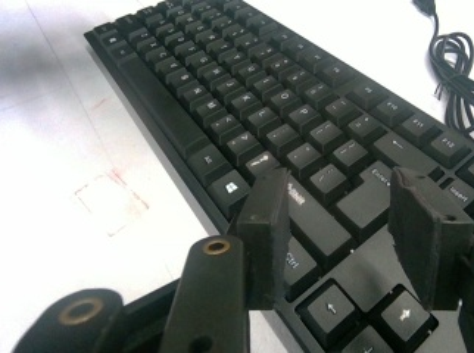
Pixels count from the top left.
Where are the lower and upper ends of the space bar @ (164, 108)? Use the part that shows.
(198, 150) and (125, 61)

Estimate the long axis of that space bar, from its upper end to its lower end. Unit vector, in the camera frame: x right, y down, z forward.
[0.50, 0.59, -0.64]

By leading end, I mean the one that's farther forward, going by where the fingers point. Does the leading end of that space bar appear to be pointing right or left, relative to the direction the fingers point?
Left.

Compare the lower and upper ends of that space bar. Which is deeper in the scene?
Upper.

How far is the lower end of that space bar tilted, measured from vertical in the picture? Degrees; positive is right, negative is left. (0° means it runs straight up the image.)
39

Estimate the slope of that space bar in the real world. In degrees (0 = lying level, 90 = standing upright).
1°.

